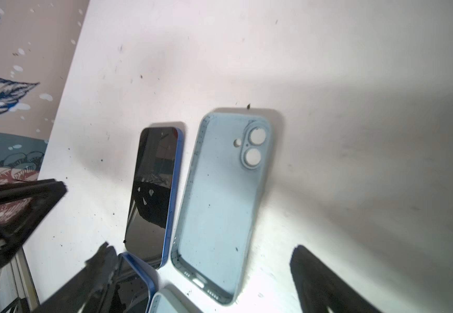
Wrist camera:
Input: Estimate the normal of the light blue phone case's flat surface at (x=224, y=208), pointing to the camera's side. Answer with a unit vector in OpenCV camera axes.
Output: x=-0.44, y=-0.14, z=-0.88
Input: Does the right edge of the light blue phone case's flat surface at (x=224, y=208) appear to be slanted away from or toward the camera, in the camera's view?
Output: toward
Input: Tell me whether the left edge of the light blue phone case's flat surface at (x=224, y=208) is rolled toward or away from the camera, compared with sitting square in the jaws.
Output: away
